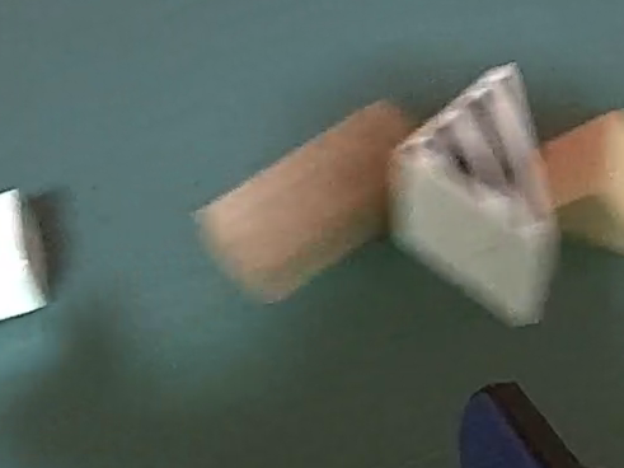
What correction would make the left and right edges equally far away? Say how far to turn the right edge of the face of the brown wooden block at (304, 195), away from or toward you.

turn it 4 deg away from me

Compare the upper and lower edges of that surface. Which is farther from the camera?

the upper edge

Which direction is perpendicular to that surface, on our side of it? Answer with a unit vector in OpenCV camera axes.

[-0.05, -0.59, -0.80]

